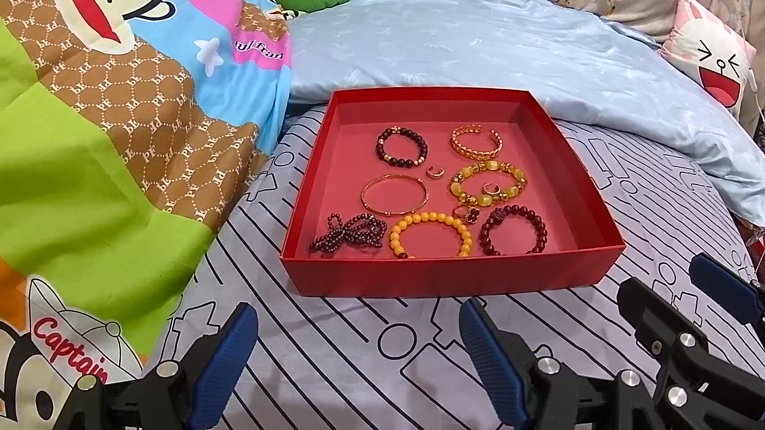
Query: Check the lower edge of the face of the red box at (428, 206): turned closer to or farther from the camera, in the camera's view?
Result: Closer.
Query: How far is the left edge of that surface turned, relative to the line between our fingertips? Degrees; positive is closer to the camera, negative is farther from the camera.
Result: -8
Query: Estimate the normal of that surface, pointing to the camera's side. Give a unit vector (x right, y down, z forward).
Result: x=-0.06, y=-0.67, z=-0.74
